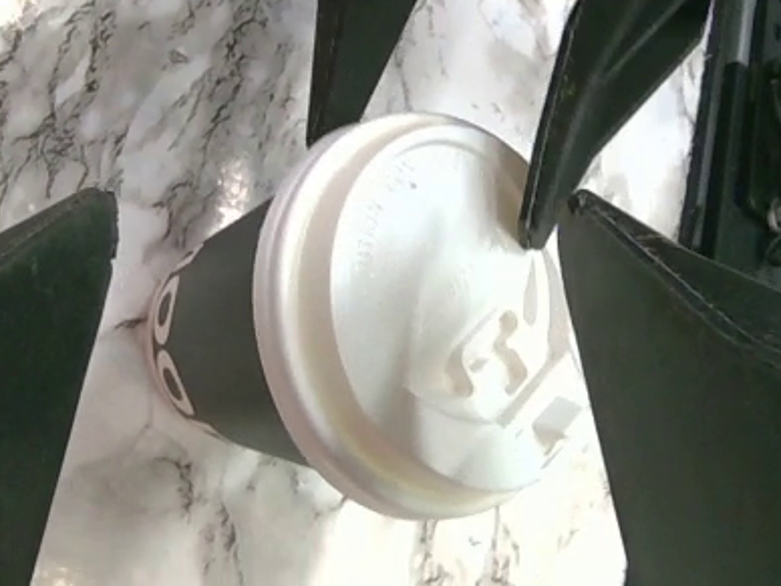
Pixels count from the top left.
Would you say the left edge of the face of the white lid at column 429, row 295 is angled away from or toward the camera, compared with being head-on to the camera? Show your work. Normal (right, down, forward): (0.62, -0.16, -0.76)
Result: Toward the camera
